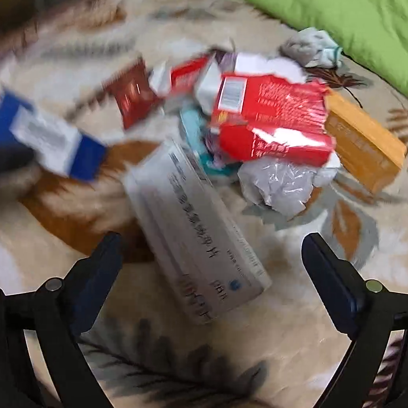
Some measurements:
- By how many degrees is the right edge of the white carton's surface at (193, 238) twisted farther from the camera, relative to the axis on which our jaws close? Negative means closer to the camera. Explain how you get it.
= Normal (right, down, forward): x=-0.45, y=-0.12, z=-0.89
Line between the fingertips: x=1.00, y=0.01, z=-0.04
Result: -25
